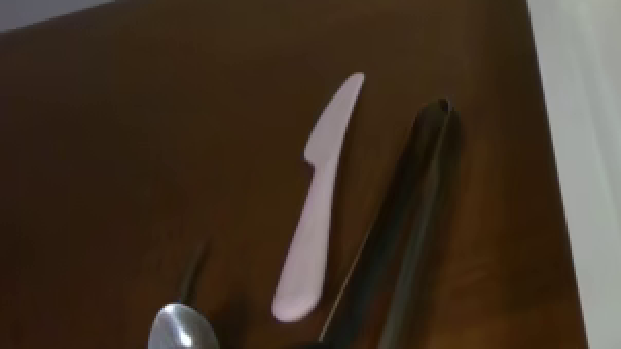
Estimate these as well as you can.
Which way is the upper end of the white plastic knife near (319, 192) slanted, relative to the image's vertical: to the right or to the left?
right

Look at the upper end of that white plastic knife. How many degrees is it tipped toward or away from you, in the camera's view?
46° away

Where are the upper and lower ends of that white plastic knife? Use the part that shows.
(343, 69) and (295, 322)

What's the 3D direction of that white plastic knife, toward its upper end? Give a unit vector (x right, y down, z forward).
(0.12, -0.69, 0.71)

